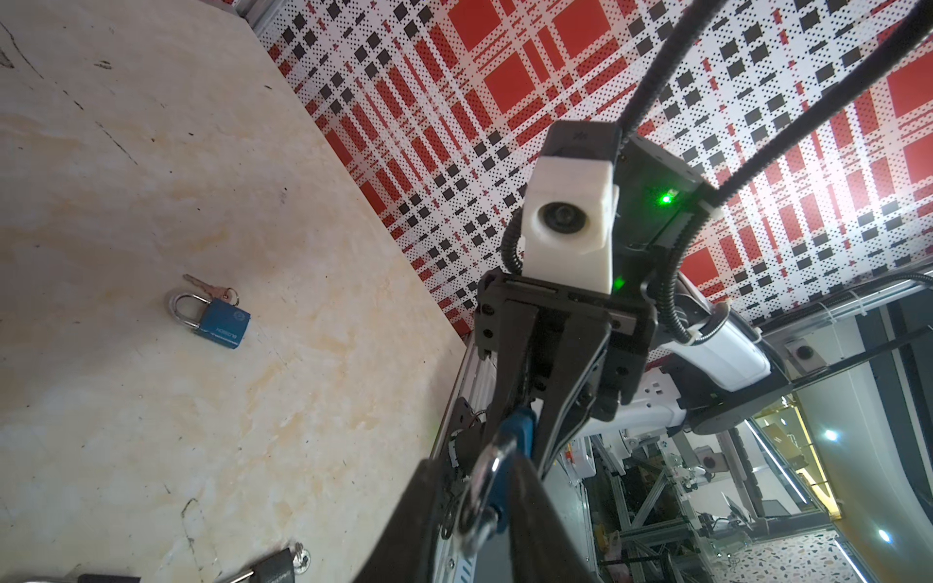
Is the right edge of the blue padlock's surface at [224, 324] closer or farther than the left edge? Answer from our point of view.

Farther

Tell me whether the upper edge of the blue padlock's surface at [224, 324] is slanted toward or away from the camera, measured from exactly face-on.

Away from the camera

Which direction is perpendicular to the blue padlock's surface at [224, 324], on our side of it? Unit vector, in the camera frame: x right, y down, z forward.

(0.78, -0.45, -0.43)

